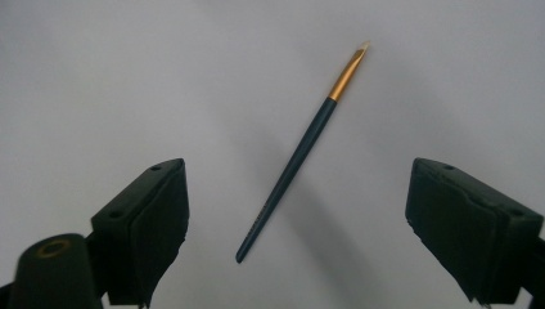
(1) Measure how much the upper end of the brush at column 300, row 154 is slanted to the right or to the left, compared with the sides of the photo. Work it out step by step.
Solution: Ends: upper column 365, row 42; lower column 237, row 261
Result: Right by 30°.
